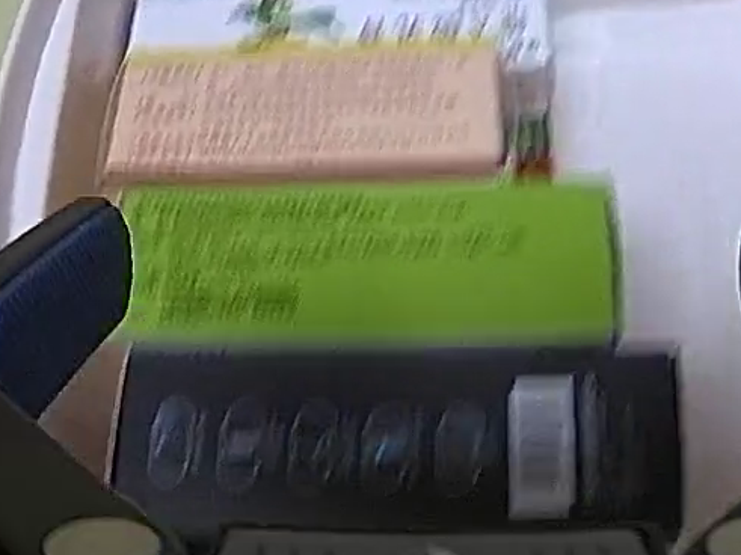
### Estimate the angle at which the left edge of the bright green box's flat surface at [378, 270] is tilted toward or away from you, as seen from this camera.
9 degrees away.

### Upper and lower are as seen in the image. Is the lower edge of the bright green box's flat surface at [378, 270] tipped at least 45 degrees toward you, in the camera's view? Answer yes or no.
No.

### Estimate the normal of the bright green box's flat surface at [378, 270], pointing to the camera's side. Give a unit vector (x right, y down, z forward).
(-0.16, -0.37, -0.91)

